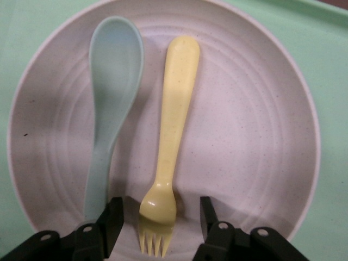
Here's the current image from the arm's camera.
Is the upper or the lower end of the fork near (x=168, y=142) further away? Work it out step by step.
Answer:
Ends: upper (x=186, y=35); lower (x=150, y=255)
Axis, lower to upper (right, down, forward): [0.16, -0.98, -0.09]
Result: Lower.
